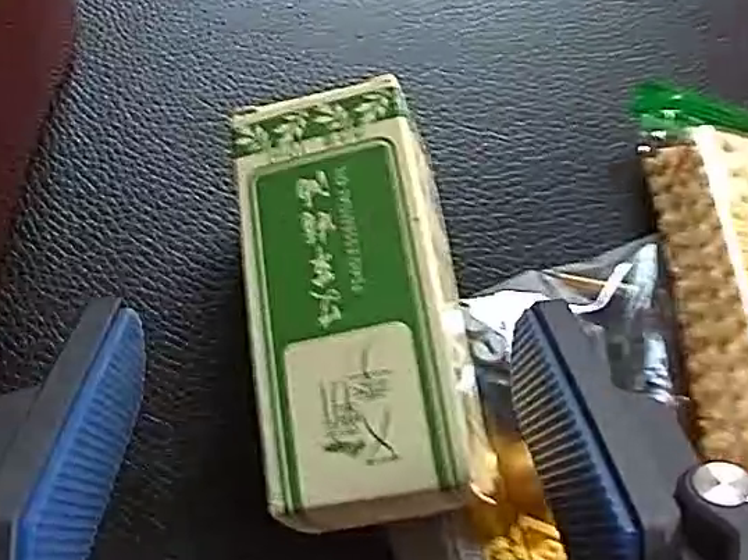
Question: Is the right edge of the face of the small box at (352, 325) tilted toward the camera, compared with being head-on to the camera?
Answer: Yep

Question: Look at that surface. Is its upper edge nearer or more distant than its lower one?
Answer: More distant

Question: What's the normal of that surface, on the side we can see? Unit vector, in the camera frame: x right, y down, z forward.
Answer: x=-0.19, y=-0.44, z=-0.88

